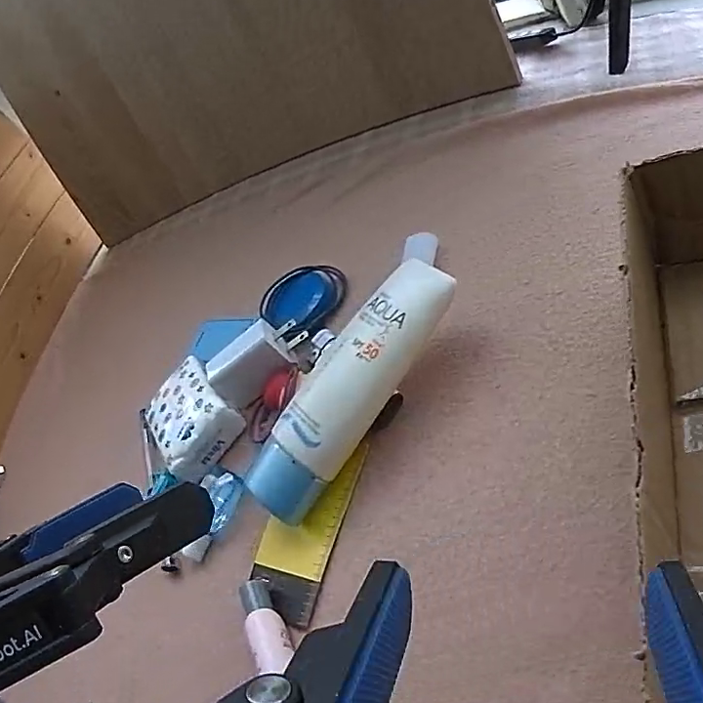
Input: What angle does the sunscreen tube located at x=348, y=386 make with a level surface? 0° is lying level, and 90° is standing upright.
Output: 7 deg
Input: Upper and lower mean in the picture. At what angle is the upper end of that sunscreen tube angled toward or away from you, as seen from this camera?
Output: 0 deg
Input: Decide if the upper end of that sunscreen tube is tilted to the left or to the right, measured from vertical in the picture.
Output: Right
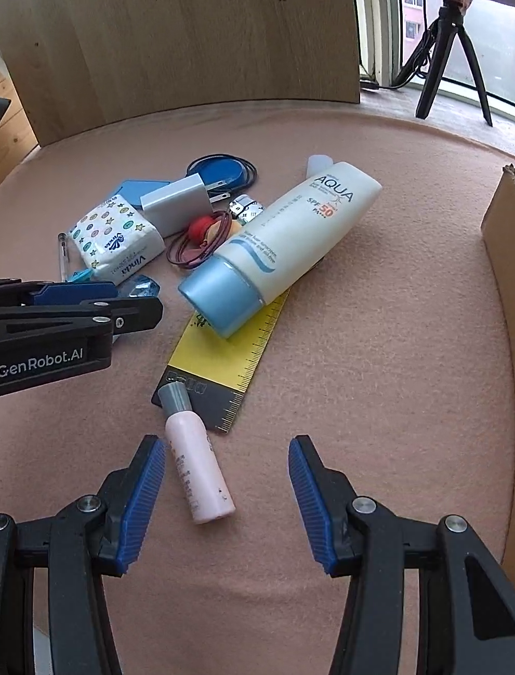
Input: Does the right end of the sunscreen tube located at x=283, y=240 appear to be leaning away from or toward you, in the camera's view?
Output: Away
